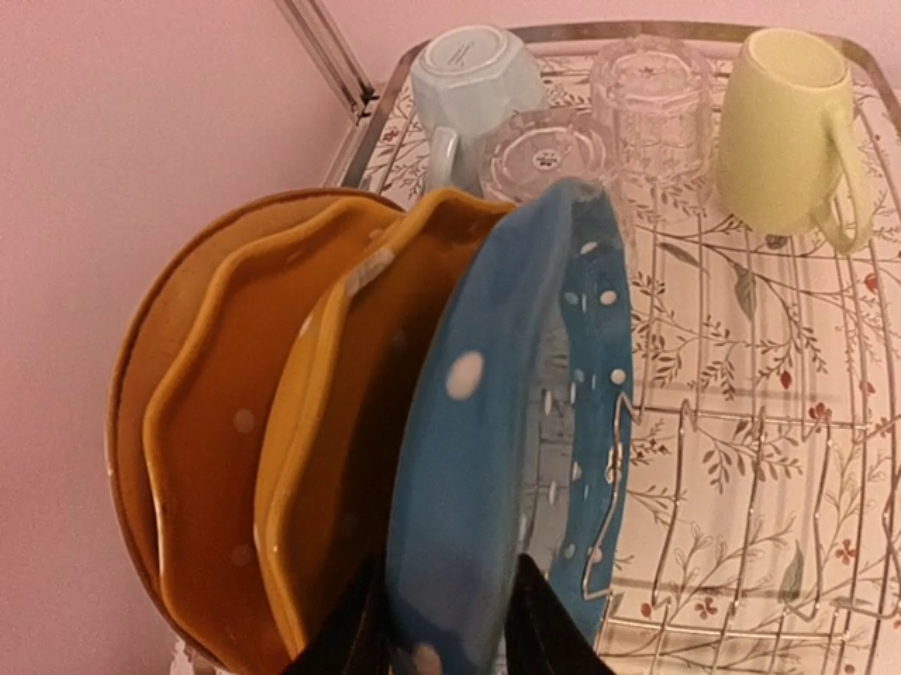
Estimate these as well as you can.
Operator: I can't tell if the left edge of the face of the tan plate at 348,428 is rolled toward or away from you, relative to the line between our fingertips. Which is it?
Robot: toward
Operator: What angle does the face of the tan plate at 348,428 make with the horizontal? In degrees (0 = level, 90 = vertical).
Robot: 80°
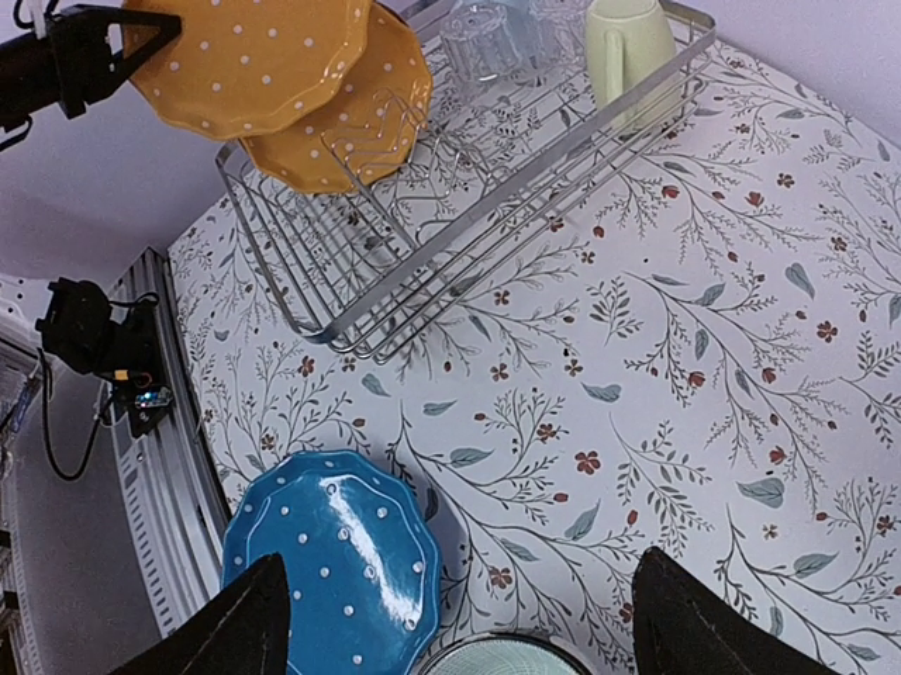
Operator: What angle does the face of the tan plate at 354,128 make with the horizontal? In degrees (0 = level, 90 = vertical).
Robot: 68°
